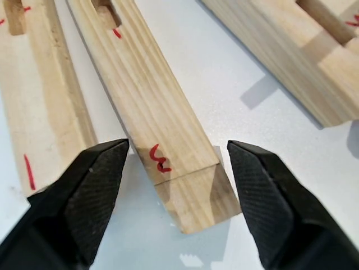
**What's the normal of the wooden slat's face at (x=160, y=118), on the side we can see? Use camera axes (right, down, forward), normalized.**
[0.04, -0.19, -0.98]

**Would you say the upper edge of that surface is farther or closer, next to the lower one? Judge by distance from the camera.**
Farther

